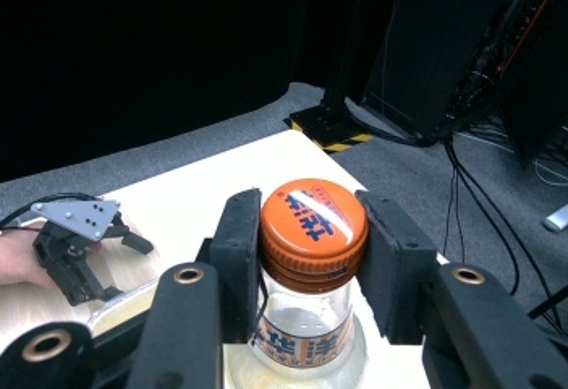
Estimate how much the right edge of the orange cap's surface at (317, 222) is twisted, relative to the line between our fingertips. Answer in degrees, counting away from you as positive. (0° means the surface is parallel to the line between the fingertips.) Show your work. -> Normal (right, down, forward): [0.02, -0.74, -0.67]
Line between the fingertips: [1.00, 0.01, 0.02]
Result: 0
